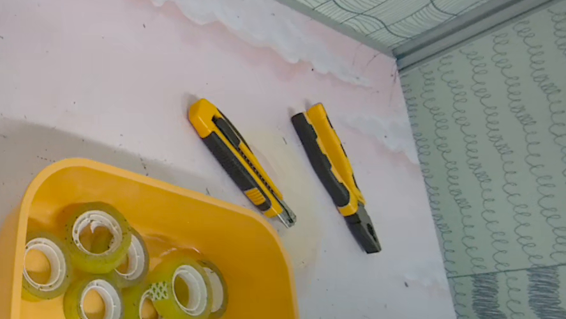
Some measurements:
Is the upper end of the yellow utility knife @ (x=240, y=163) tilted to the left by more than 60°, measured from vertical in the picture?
no
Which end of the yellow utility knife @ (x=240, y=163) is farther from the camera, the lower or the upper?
the lower end
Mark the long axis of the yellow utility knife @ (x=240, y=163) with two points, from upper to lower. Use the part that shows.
(x=195, y=102) and (x=287, y=228)
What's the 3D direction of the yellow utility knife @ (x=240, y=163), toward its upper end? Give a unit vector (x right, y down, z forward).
(-0.52, -0.77, -0.37)
